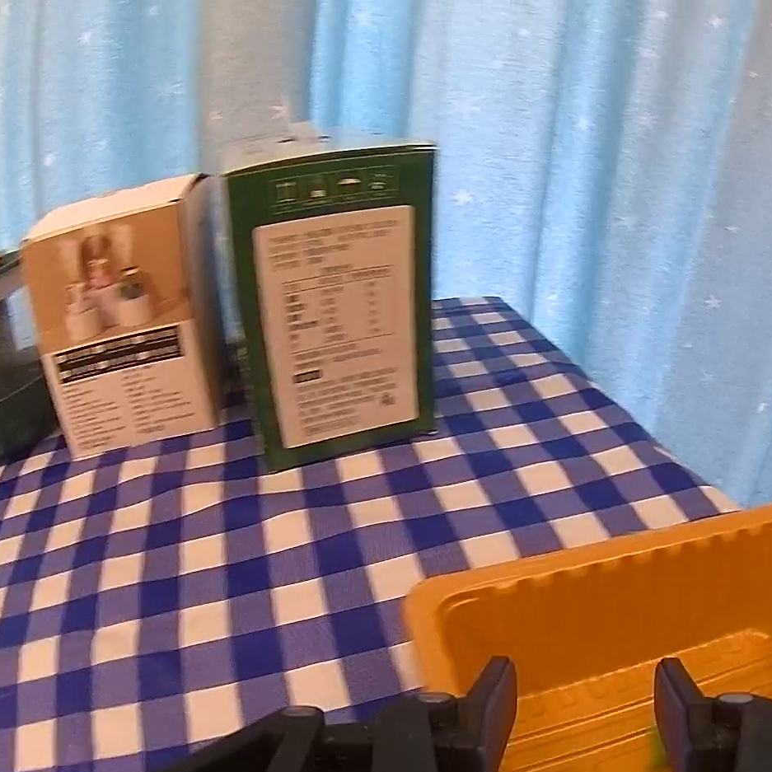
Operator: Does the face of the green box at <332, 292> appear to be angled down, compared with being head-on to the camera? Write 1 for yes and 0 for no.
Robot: 1
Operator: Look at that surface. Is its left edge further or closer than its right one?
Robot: closer
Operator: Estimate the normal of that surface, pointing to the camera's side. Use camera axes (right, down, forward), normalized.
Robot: (0.25, 0.43, -0.86)
